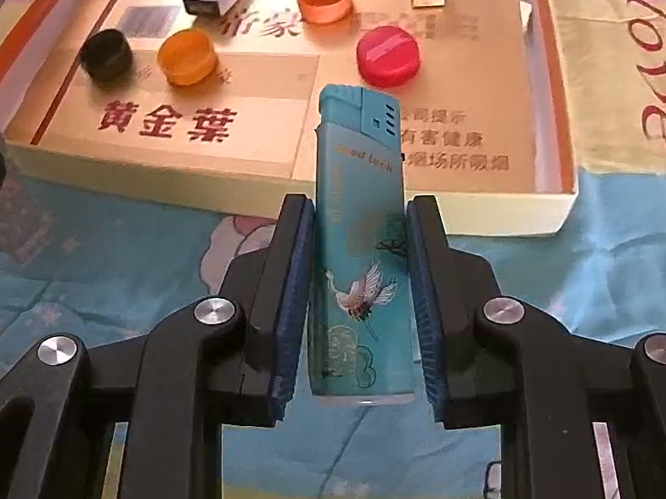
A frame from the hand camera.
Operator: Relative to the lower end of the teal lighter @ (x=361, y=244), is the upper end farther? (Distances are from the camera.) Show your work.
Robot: Ends: upper (x=360, y=85); lower (x=363, y=401)
Axis, lower to upper (right, down, forward): x=0.01, y=-0.97, z=0.26
Result: Yes.
